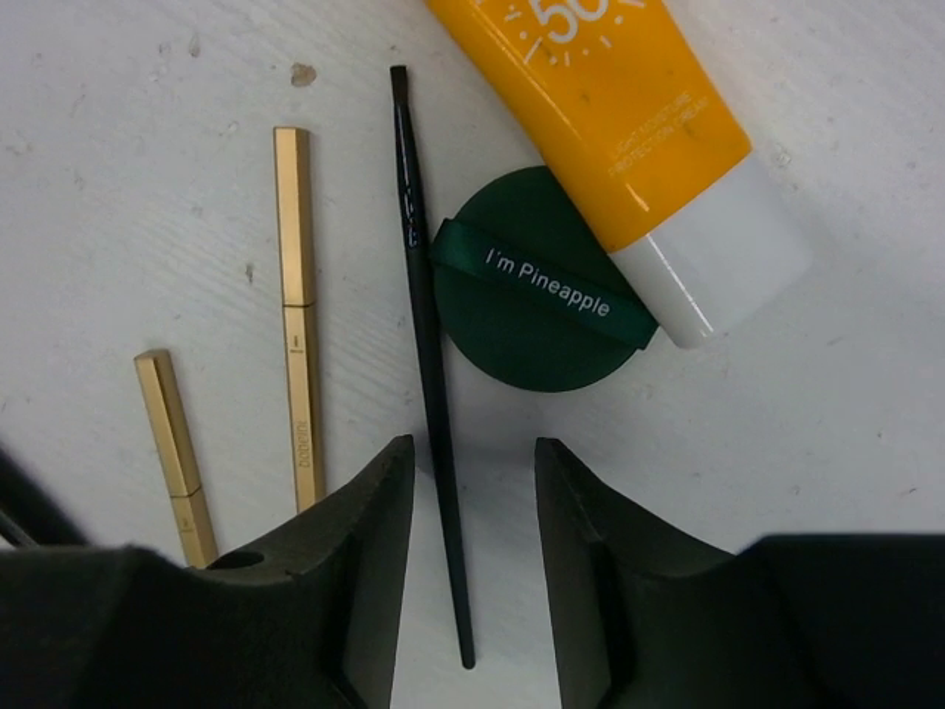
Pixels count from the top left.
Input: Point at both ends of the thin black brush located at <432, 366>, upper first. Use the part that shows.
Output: <396, 65> and <468, 668>
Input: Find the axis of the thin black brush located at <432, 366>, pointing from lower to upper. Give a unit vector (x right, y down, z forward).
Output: (-0.09, -0.94, -0.32)
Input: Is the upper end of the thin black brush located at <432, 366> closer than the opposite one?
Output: Yes.
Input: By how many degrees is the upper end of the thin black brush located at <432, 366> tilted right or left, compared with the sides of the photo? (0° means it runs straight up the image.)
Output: Left by 7°.
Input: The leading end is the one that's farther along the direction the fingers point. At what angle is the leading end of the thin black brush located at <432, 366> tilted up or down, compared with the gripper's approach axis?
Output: Up by 61°.
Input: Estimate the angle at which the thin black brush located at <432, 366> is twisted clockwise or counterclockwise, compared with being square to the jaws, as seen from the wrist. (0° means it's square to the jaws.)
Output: Counterclockwise by 5°.
